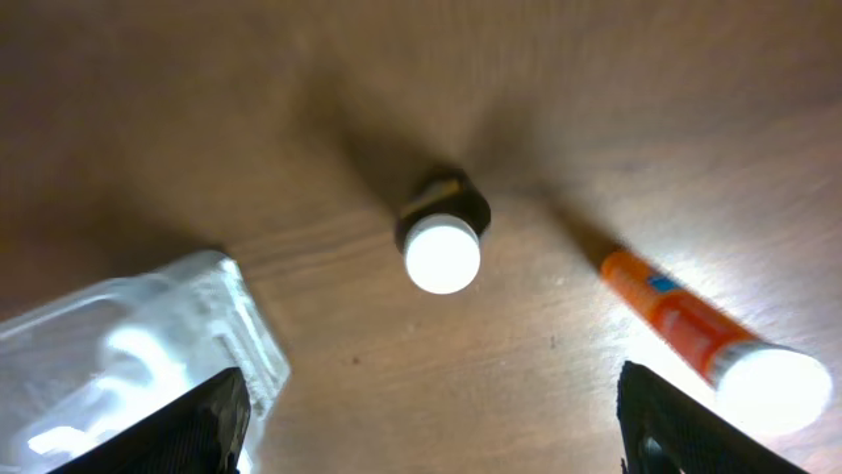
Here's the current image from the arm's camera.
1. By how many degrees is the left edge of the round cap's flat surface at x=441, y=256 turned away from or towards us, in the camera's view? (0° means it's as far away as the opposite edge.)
4 degrees towards
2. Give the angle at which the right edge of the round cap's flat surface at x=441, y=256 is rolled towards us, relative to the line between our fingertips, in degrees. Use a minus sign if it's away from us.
-1
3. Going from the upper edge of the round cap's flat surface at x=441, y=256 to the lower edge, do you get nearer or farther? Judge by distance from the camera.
Farther
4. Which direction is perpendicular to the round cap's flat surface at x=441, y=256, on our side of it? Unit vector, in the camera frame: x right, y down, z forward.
(0.02, 0.38, -0.93)
